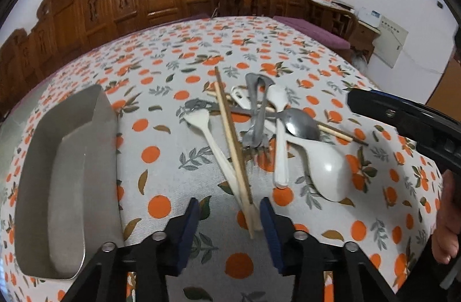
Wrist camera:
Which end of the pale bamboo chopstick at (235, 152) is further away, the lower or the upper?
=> upper
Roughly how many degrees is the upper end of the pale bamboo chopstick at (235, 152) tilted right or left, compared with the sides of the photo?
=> 14 degrees left
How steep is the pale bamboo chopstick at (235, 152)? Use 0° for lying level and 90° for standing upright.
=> 0 degrees
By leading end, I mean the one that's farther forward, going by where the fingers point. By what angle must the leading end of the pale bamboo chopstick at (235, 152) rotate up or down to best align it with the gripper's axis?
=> turn it 42 degrees down
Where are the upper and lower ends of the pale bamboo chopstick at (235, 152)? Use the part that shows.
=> (213, 67) and (256, 237)
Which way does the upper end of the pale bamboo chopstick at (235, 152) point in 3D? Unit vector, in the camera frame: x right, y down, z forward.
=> (-0.19, -0.81, 0.56)
